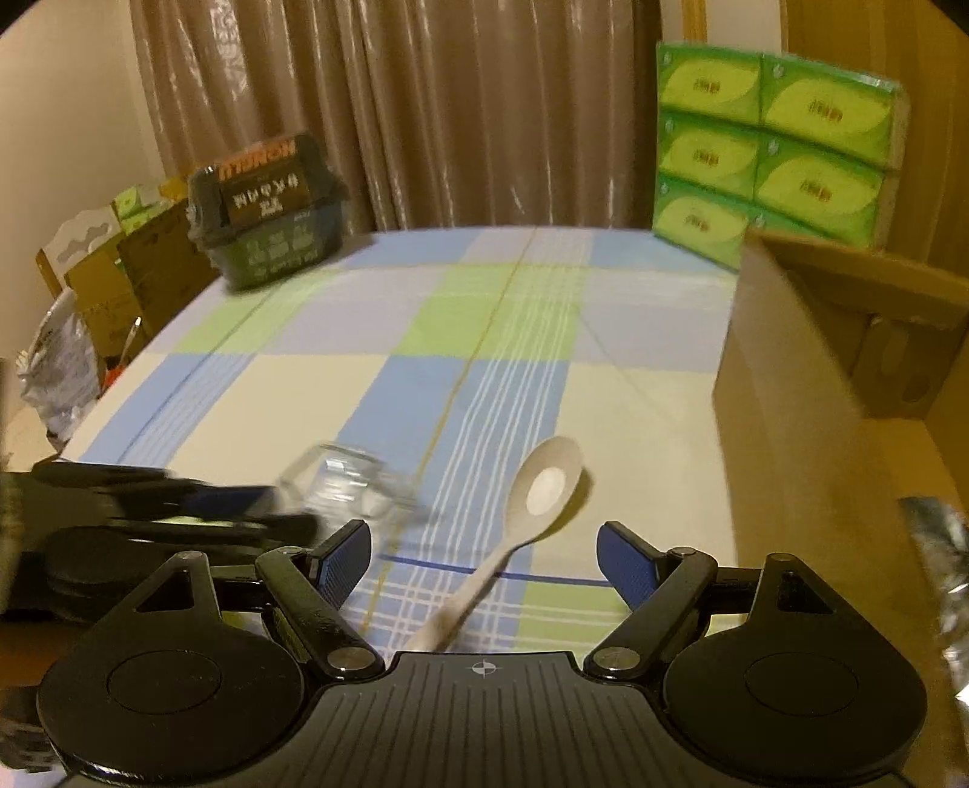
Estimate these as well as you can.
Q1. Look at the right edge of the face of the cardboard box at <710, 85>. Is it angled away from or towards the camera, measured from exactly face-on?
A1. Towards the camera.

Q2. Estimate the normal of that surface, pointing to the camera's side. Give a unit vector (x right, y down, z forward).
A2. x=-0.85, y=0.39, z=-0.36

